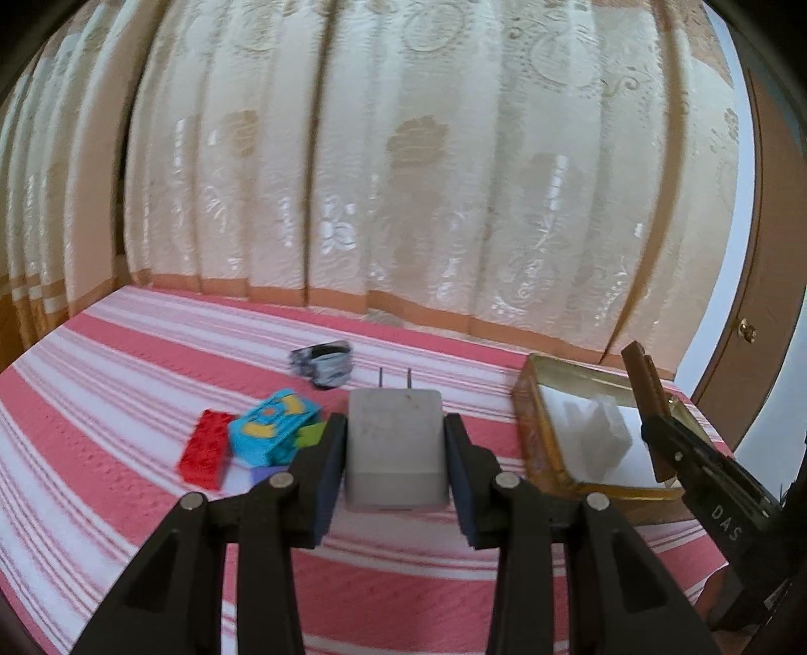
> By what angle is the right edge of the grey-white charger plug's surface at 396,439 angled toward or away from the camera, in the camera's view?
2° away from the camera
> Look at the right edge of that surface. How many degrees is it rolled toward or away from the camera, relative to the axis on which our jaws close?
1° away from the camera
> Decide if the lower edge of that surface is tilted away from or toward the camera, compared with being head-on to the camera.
toward the camera
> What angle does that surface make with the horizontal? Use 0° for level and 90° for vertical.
24°
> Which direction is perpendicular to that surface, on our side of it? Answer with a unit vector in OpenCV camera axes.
(0.05, -0.67, -0.74)
